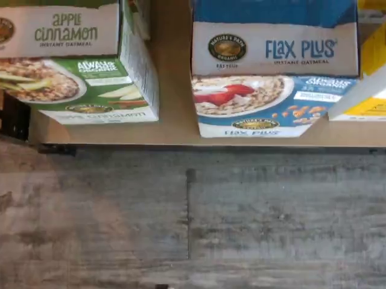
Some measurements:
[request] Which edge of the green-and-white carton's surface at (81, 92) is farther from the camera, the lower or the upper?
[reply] Lower.
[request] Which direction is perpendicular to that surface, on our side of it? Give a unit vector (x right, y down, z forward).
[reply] (0.03, 0.98, -0.18)
